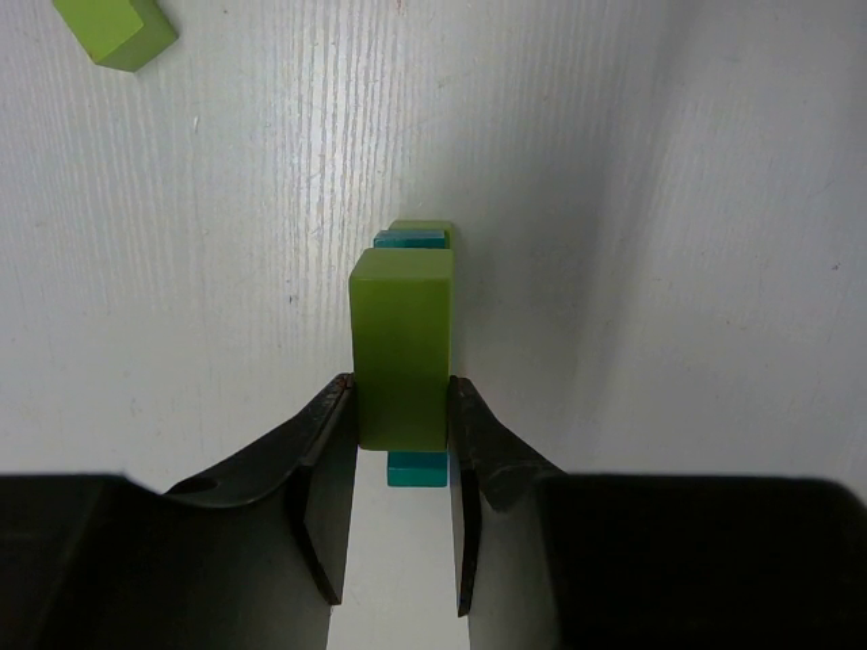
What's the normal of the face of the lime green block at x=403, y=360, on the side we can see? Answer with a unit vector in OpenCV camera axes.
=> x=-0.03, y=0.40, z=-0.91
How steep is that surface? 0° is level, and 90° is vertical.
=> 6 degrees
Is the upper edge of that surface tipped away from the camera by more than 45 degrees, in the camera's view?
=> nope
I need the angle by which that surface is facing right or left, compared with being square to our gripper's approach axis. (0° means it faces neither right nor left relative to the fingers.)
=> left by 3 degrees
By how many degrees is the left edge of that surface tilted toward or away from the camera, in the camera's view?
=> away from the camera by 6 degrees
